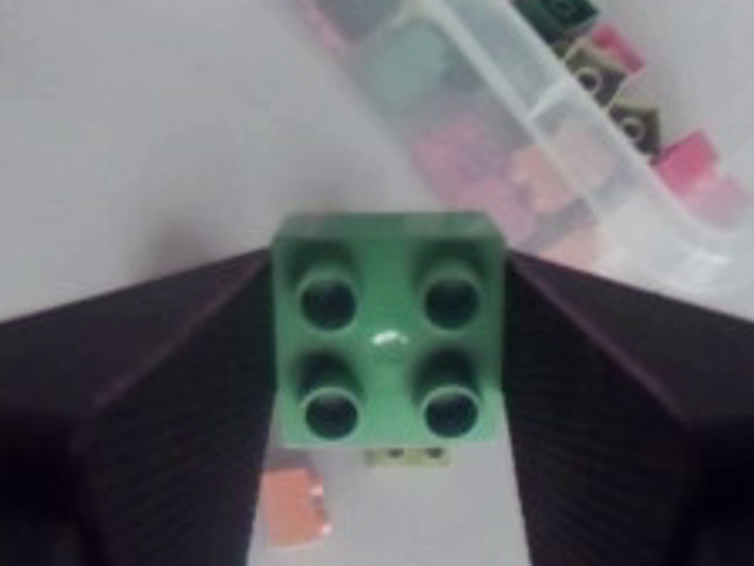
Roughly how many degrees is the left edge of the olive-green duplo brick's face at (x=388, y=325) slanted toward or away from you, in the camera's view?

Away from me by 1°

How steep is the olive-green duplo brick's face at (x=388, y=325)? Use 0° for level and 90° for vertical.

30°

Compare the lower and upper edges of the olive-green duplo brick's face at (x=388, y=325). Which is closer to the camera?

The upper edge

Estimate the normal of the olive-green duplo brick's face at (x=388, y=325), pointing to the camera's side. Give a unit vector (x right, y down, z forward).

(-0.04, 0.24, -0.97)

